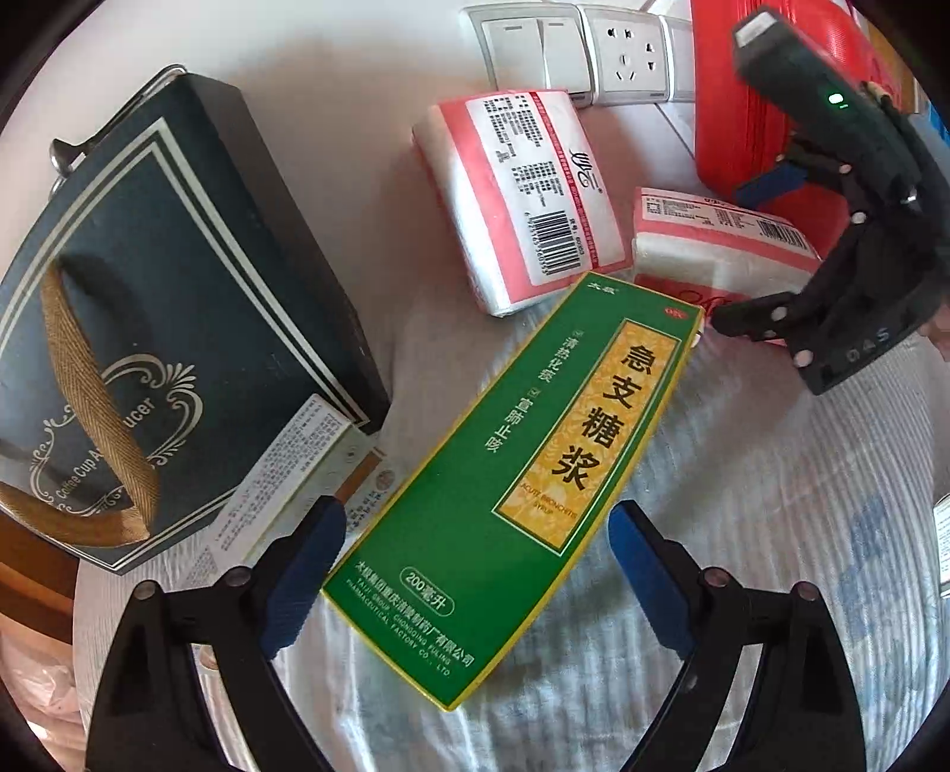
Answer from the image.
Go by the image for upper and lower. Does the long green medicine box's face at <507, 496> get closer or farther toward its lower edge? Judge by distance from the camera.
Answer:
Closer
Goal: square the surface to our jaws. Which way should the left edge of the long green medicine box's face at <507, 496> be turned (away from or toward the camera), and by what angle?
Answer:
Turn it 10° toward the camera
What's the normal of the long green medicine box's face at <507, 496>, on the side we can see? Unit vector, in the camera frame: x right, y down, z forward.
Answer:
(-0.16, -0.56, -0.81)
